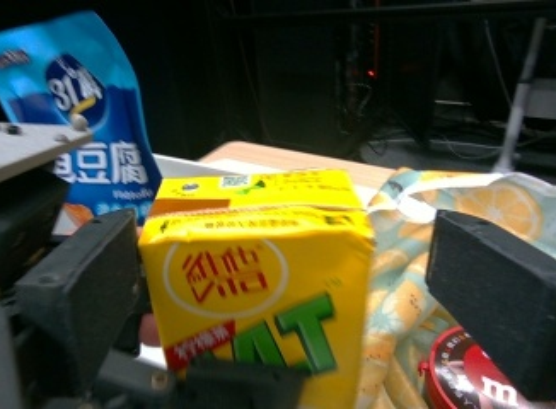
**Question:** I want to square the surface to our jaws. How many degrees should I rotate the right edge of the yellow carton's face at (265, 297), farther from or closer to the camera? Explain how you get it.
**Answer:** Normal (right, down, forward): (0.02, 0.42, -0.91)
Line between the fingertips: (1.00, 0.01, 0.08)
Result: turn it farther from the camera by 3°

